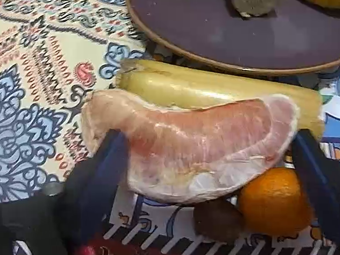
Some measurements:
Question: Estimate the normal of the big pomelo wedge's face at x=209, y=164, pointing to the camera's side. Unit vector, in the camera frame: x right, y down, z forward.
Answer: [-0.33, -0.06, -0.94]

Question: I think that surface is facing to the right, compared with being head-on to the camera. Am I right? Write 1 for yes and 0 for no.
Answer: 0

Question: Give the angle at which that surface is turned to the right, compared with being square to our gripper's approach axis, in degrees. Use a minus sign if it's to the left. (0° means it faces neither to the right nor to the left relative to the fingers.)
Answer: -14

